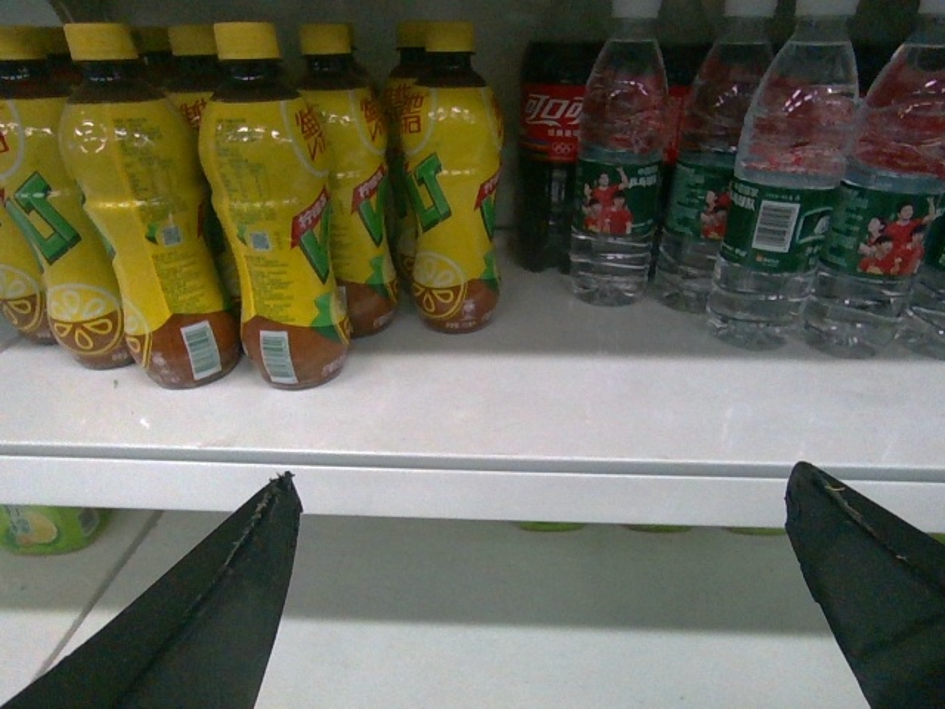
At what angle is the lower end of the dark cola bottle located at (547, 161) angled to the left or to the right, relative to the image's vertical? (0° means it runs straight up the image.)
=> 5° left.
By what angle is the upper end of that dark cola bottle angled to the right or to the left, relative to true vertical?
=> 2° right.
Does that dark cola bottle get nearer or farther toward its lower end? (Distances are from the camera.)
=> Farther.
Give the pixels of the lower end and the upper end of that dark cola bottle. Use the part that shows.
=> (537, 270) and (559, 38)
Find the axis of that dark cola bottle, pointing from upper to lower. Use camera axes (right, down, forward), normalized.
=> (-0.03, 0.83, 0.55)
